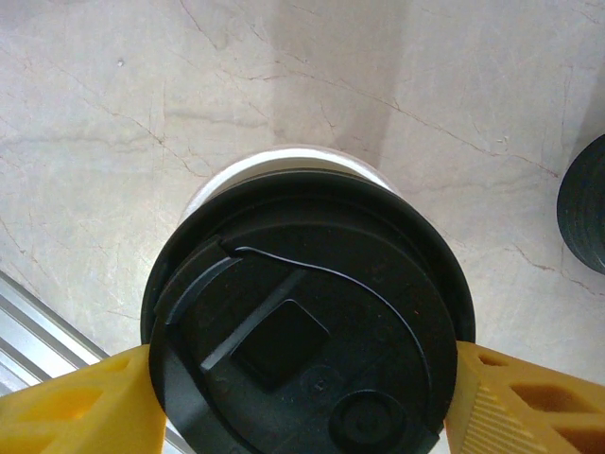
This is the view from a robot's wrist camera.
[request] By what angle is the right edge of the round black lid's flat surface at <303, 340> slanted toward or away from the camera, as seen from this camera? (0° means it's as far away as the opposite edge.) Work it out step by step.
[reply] Normal (right, down, forward): x=-0.03, y=0.15, z=-0.99
Result: 2 degrees toward the camera.
